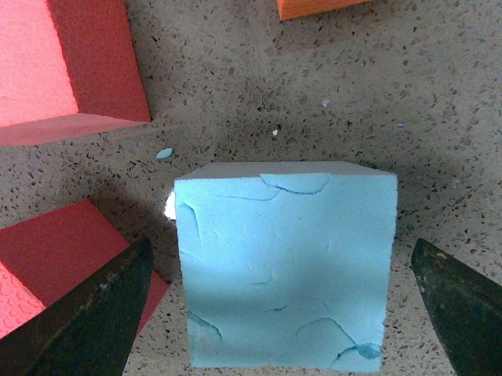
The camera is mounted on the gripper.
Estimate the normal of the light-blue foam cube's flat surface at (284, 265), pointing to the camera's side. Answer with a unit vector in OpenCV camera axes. (-0.03, 0.14, -0.99)
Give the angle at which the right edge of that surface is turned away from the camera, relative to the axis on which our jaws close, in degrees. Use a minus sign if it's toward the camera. -2
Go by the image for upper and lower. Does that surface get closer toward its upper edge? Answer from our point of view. yes
